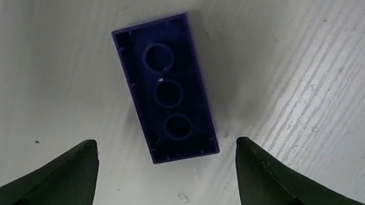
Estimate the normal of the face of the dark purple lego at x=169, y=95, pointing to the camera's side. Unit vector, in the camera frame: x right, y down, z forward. (-0.08, 0.37, -0.93)
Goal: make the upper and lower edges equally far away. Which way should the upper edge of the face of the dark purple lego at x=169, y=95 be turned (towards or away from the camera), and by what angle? Turn it away from the camera by 21°
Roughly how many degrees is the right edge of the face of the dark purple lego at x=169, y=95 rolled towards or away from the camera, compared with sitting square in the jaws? Towards by 5°
